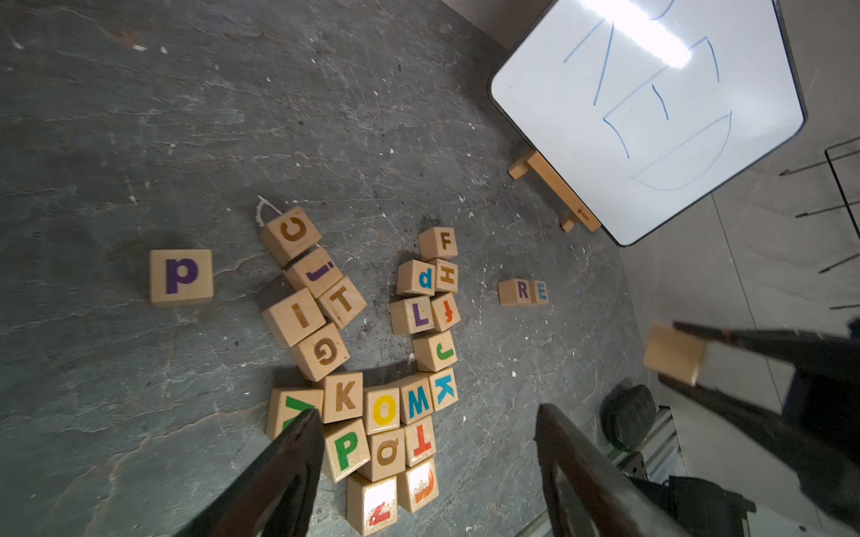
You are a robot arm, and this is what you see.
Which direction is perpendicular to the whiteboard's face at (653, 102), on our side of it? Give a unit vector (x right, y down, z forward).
x=0.02, y=0.70, z=-0.71
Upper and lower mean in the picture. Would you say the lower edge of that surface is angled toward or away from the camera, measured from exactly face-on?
Away from the camera
